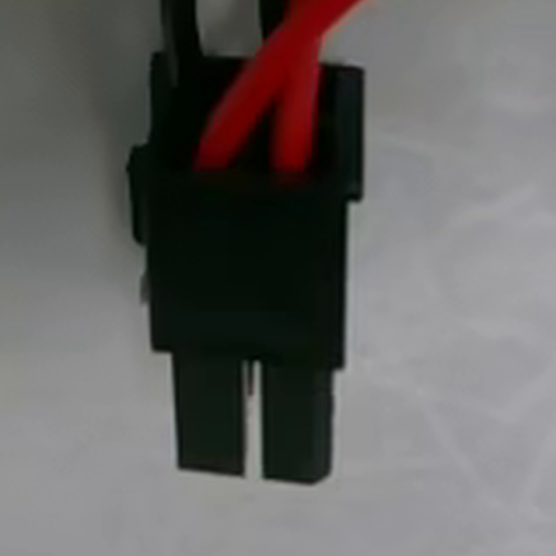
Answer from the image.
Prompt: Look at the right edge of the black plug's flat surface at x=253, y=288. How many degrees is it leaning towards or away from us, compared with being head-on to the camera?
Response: 0°.

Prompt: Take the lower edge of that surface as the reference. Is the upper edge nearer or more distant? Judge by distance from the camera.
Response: Nearer.

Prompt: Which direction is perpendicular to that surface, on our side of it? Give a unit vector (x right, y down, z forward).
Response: x=0.01, y=0.65, z=-0.76

